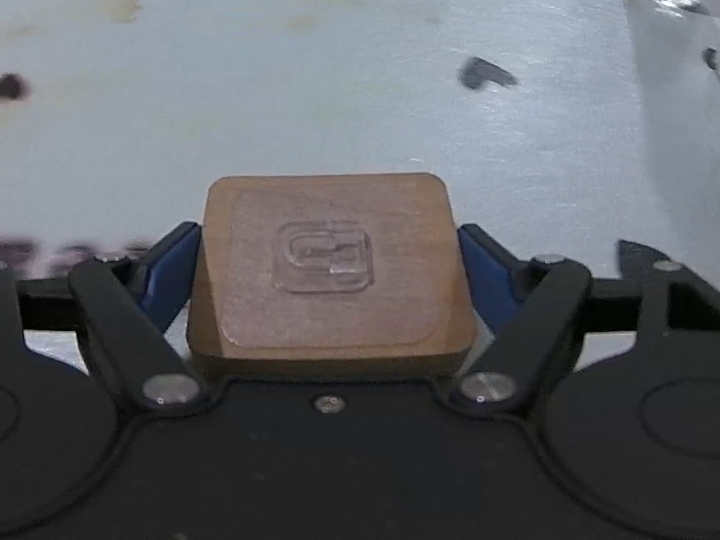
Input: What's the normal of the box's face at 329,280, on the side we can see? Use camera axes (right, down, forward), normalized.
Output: x=0.00, y=-0.46, z=-0.89
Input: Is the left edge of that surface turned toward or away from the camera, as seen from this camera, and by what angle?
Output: away from the camera by 3°
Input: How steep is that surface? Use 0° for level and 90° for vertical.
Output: 6°
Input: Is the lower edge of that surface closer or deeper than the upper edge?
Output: closer
